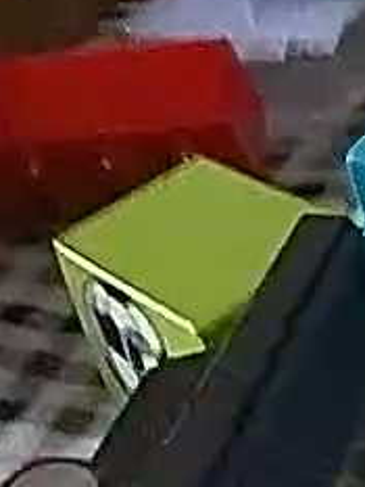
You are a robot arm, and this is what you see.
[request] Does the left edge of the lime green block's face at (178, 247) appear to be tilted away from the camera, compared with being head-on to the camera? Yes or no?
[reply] Yes
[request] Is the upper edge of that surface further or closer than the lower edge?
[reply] Further
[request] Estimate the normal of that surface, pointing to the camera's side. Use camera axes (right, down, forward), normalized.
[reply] (-0.25, -0.81, -0.53)
